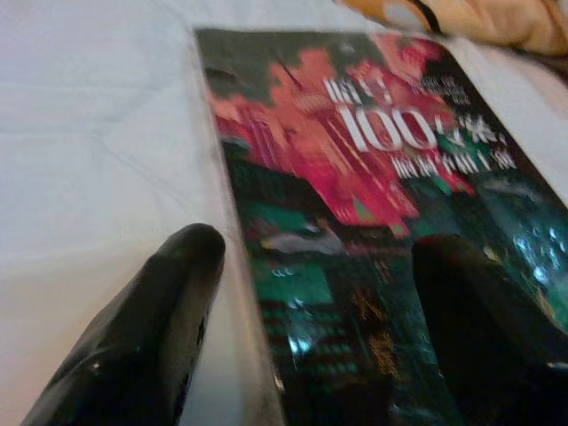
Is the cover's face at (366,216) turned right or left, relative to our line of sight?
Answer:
right
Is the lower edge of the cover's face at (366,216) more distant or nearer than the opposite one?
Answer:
nearer
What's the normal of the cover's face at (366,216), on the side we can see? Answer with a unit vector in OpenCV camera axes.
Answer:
x=0.22, y=-0.57, z=-0.79
